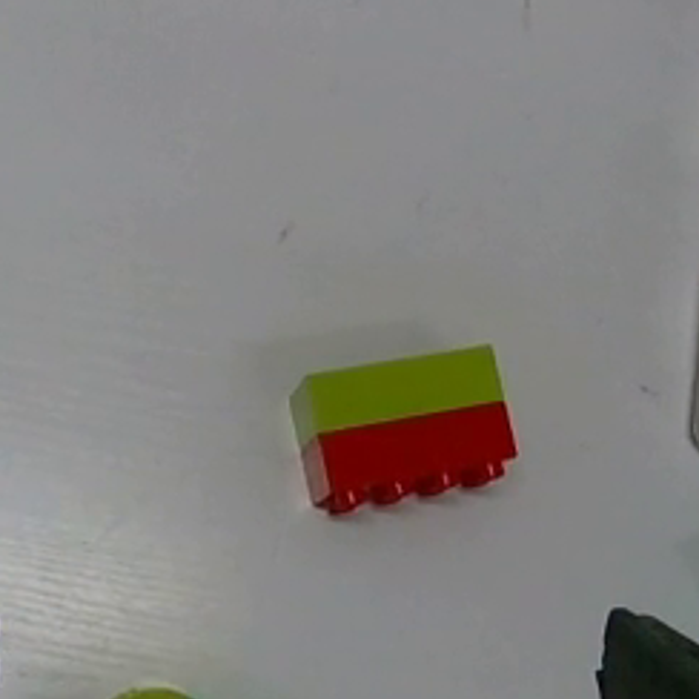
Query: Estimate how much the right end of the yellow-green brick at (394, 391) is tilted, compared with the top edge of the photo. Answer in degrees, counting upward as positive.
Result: 10
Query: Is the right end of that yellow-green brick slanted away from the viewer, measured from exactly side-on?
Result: Yes
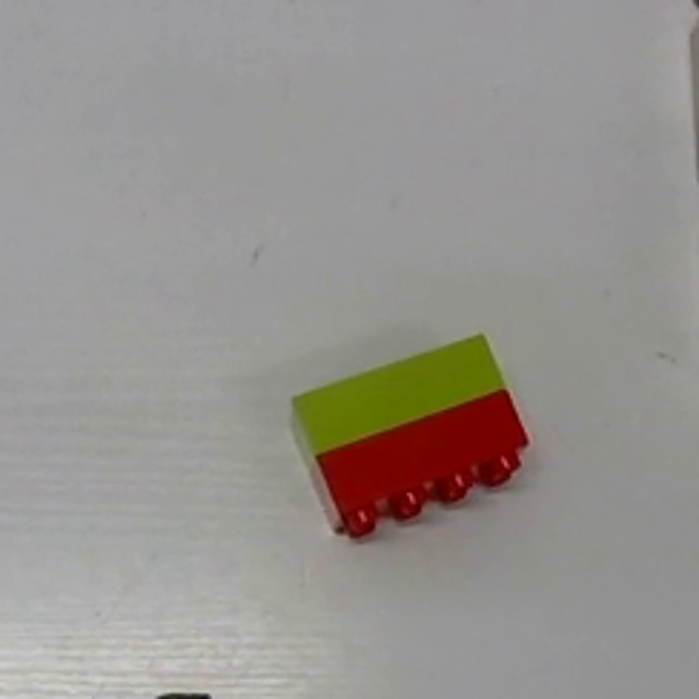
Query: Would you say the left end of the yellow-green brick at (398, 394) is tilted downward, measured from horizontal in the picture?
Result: Yes
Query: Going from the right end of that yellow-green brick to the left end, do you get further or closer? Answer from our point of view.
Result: Closer
